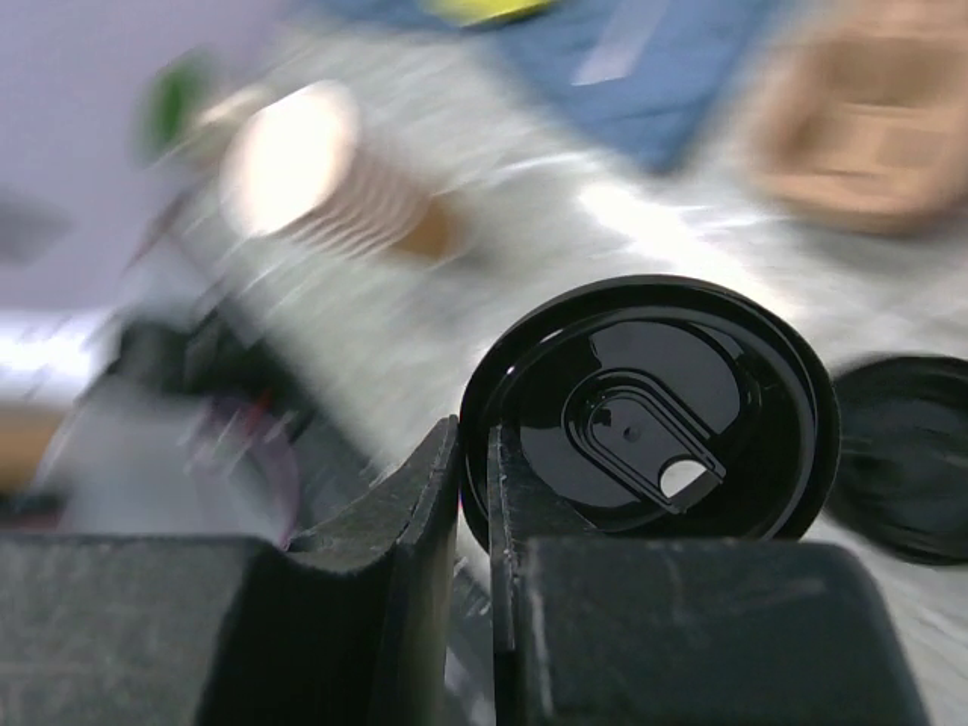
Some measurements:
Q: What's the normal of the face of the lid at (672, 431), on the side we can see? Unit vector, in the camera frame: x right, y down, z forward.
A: [-0.18, 0.50, -0.85]
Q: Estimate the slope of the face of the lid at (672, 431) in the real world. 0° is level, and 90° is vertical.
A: 42°
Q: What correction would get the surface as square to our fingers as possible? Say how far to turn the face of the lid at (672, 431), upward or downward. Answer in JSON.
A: {"turn": "down", "degrees": 20}
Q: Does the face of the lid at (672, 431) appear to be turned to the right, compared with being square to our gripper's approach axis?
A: No
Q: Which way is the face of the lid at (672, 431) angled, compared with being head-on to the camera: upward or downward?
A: Down
